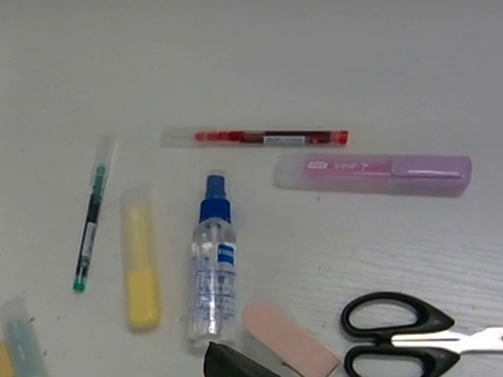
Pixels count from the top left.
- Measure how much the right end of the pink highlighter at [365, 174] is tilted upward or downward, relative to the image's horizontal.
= 2 deg downward
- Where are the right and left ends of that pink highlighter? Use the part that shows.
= [470, 178] and [275, 170]
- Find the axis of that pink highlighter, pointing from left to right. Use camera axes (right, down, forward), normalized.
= [0.97, 0.08, -0.23]
